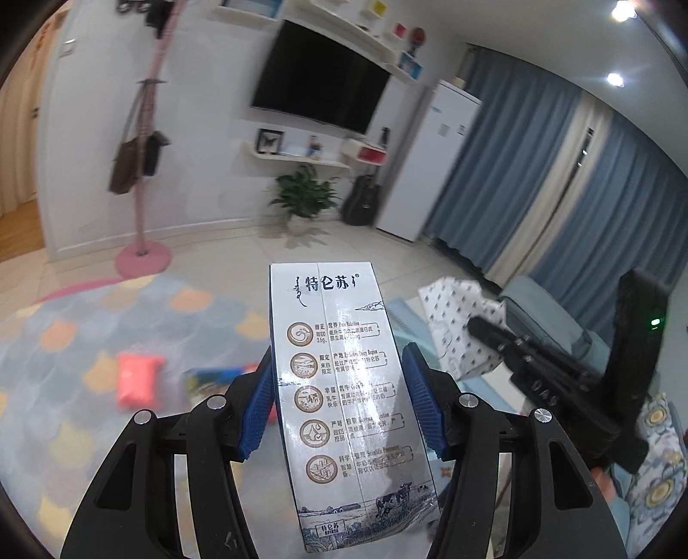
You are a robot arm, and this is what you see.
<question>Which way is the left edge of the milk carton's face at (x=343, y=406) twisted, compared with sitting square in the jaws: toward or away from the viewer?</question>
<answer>toward</answer>
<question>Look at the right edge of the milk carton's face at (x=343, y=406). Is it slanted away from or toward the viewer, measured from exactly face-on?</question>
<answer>away</answer>
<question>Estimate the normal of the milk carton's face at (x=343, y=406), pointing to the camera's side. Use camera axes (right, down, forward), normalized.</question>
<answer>x=0.22, y=-0.56, z=-0.80</answer>
